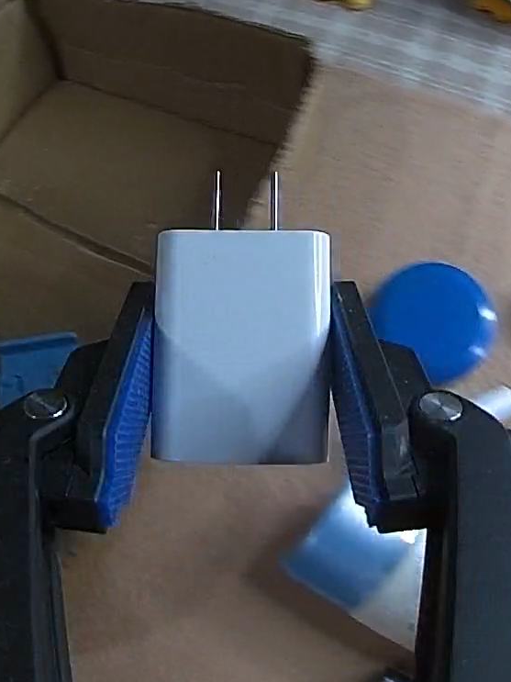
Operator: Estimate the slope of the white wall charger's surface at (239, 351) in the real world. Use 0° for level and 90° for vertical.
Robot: 20°
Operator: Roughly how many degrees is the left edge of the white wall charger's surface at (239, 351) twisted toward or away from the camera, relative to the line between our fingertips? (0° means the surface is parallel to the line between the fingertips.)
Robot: Away by 1°
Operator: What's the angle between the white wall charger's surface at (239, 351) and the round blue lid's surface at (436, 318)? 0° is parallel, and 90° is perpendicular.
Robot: 18°
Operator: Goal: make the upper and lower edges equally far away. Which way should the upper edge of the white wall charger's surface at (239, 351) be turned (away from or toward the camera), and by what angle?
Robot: Turn it away from the camera by 3°
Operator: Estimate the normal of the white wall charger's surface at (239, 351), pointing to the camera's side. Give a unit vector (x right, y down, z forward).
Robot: [0.01, 0.03, -1.00]
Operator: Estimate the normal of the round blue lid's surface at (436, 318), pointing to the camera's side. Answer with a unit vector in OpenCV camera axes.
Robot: [-0.05, -0.28, -0.96]
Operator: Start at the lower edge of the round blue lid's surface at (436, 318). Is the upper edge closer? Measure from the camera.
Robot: No
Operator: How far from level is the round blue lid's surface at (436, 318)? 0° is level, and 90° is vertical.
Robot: 2°
